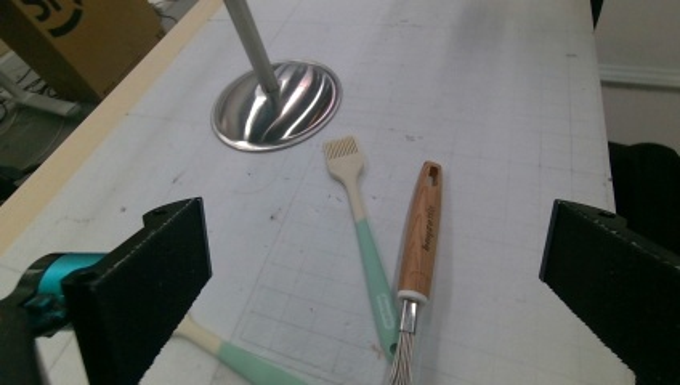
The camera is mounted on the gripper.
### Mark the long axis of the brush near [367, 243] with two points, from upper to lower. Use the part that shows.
[340, 138] and [396, 358]

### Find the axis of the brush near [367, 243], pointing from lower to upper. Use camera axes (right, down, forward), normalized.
[-0.18, -0.79, 0.59]

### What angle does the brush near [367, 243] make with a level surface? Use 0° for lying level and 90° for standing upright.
0°.

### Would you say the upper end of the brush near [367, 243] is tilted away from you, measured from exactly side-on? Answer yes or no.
Yes.

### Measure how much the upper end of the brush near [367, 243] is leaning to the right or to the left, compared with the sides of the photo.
To the left by 14°.

